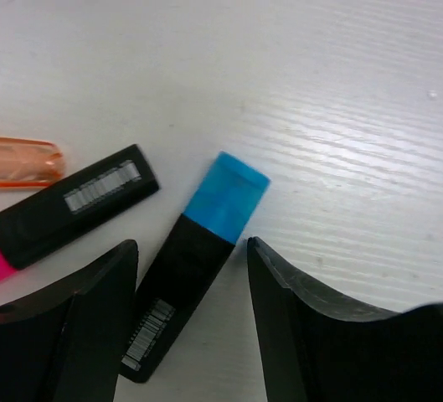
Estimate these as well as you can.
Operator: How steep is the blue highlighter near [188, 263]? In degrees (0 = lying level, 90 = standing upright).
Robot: 3°
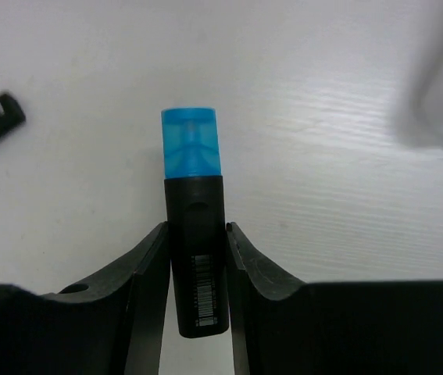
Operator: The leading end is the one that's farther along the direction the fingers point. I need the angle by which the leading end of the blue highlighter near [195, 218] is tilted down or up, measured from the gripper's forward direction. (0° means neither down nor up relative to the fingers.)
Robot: up by 39°
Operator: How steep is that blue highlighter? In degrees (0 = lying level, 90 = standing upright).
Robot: 1°
